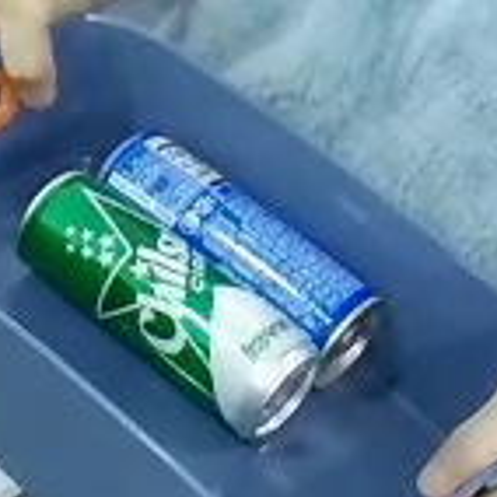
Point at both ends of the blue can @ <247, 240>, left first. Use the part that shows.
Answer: <118, 147> and <371, 340>
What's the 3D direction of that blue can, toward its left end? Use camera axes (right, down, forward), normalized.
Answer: (-0.74, -0.56, 0.36)
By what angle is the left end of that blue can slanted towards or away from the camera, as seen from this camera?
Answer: Away by 22 degrees
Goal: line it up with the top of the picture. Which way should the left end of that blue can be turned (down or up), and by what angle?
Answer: Turn it down by 37 degrees
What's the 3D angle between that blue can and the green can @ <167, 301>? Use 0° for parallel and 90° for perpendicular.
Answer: 2 degrees
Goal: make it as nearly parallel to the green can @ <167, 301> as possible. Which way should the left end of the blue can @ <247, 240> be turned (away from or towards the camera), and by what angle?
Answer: Turn it towards the camera by 2 degrees
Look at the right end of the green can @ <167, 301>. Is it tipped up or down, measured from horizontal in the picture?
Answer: Down
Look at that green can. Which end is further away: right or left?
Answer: Left
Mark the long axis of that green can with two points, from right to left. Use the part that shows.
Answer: <295, 409> and <34, 200>
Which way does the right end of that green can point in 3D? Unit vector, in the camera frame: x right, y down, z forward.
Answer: (0.75, 0.58, -0.34)
